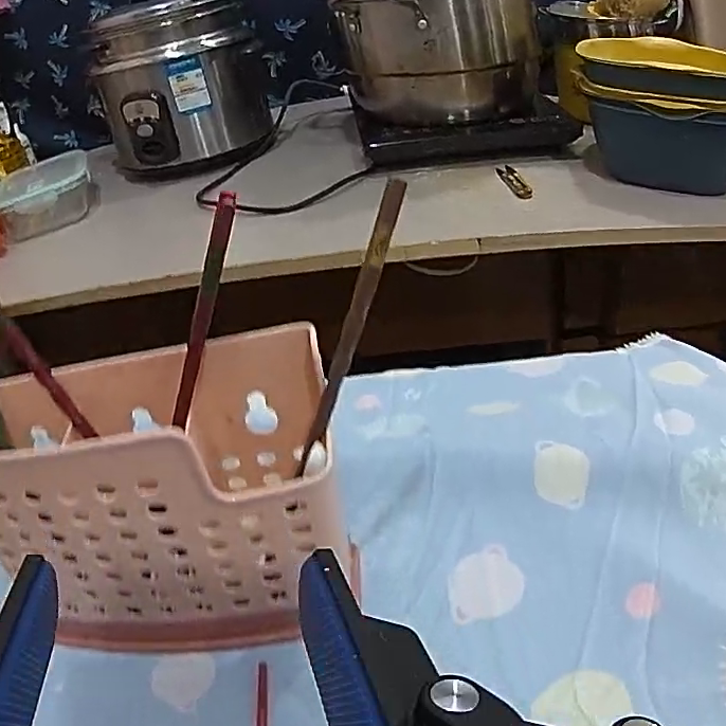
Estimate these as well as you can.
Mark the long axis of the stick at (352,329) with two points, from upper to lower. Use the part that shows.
(398,178) and (301,478)
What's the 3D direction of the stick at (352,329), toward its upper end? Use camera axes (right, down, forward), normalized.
(0.32, -0.92, -0.21)
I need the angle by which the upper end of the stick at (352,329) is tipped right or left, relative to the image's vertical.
Right by 18 degrees
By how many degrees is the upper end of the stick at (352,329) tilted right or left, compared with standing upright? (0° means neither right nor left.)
Right by 30 degrees
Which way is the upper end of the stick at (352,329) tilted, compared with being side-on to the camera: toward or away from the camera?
Toward the camera
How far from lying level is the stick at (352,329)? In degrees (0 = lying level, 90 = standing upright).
55 degrees
